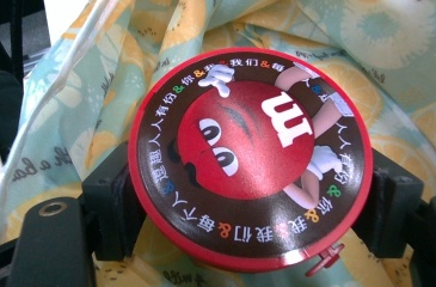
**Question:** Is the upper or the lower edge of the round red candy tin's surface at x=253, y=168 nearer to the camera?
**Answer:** Lower

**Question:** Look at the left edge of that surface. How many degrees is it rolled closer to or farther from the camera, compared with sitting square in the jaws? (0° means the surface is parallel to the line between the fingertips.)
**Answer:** Closer by 1 degree

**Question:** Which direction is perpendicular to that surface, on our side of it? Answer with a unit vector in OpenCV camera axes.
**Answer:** (0.00, -0.42, -0.91)

